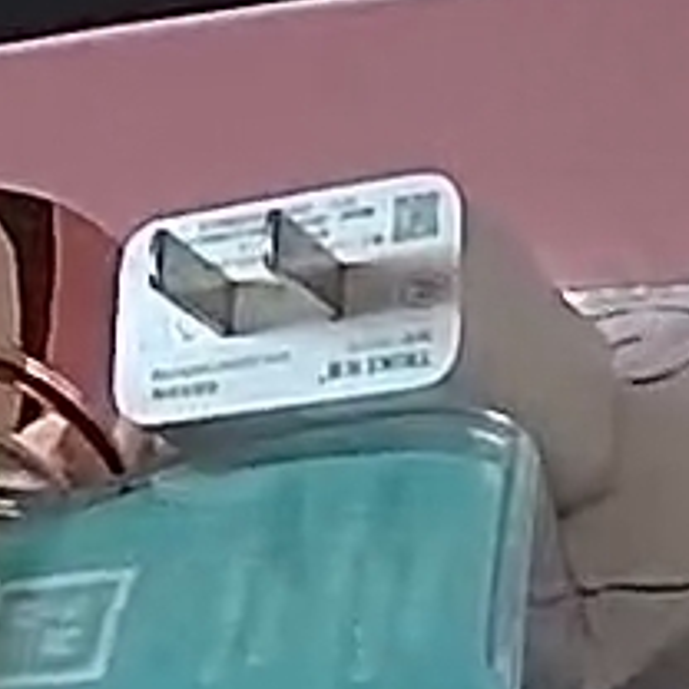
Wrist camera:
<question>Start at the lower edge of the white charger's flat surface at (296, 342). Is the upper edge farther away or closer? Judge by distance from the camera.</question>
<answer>farther away</answer>
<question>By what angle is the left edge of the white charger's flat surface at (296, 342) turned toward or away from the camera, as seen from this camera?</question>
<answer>27° away</answer>
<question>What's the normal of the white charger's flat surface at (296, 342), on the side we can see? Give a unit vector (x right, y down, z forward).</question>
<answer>x=-0.41, y=-0.29, z=-0.86</answer>
